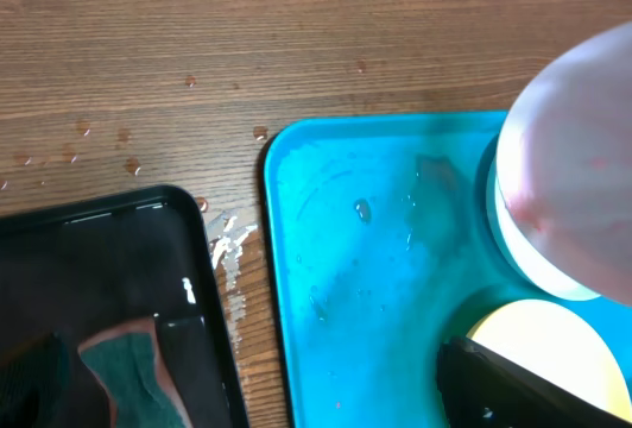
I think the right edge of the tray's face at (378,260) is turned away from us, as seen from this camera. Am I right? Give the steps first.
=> Normal (right, down, forward): x=0.39, y=-0.10, z=-0.91
Result: yes
